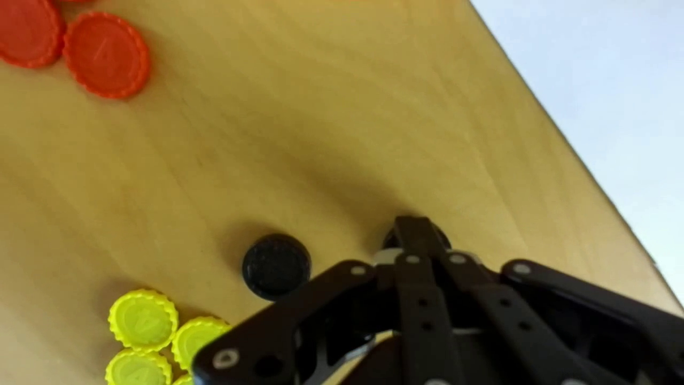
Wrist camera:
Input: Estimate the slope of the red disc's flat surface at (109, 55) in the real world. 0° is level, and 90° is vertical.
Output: 1 degree.
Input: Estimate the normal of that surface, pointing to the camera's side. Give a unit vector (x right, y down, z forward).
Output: x=-0.01, y=0.27, z=-0.96
